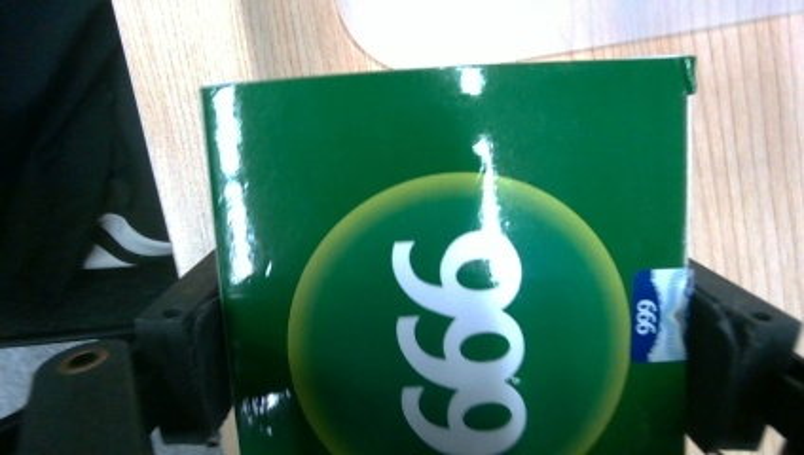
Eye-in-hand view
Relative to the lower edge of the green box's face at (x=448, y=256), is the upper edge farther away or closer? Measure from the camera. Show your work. Normal (right, down, forward): x=0.01, y=0.13, z=-0.99
Result: closer
